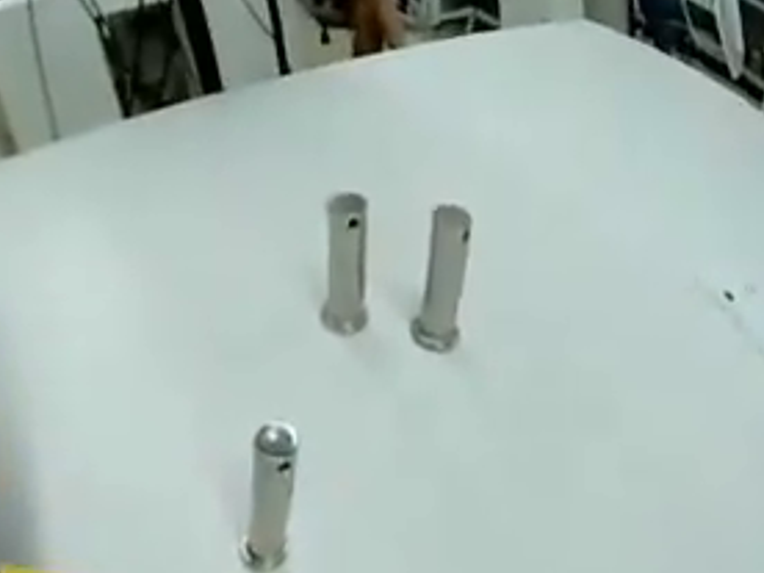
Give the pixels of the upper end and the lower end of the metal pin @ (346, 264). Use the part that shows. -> (346, 194) and (343, 333)
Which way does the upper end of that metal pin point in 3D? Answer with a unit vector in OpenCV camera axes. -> [0.08, -0.81, -0.59]
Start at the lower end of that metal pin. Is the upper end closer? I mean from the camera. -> Yes.
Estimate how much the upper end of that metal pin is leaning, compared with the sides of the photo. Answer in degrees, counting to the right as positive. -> 1
